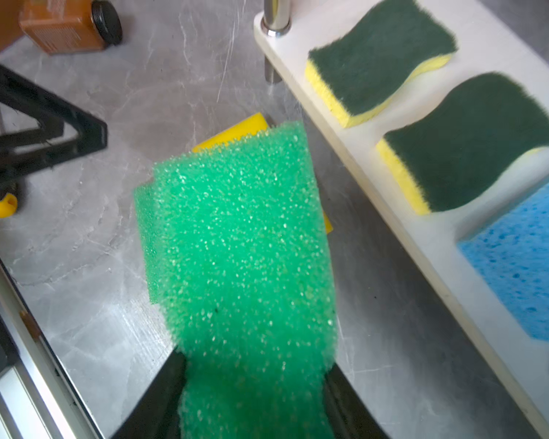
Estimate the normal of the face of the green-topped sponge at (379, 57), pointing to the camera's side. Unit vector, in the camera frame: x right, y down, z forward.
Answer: x=-0.01, y=-0.25, z=-0.97
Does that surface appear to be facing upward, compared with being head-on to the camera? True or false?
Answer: True
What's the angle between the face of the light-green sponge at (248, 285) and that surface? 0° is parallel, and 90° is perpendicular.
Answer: 3°
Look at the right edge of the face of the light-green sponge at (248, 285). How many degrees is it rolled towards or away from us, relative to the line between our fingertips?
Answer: Towards by 8°
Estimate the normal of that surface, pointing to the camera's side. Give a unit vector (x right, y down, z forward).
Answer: x=-0.06, y=-0.22, z=-0.98
